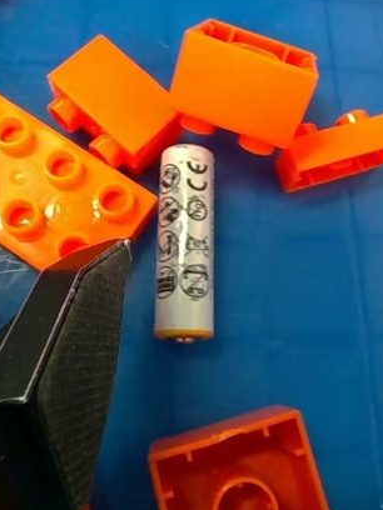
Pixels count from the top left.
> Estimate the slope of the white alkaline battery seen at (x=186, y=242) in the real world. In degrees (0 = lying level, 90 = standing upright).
5 degrees
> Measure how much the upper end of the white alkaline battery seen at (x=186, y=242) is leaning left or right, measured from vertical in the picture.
Right by 2 degrees
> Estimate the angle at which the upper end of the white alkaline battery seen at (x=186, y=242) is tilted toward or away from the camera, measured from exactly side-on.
Away from the camera by 13 degrees
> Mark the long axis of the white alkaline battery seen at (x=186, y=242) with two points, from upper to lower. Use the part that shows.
(x=190, y=146) and (x=182, y=340)
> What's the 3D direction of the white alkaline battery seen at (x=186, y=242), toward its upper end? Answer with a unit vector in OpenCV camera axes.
(0.03, -0.98, 0.19)
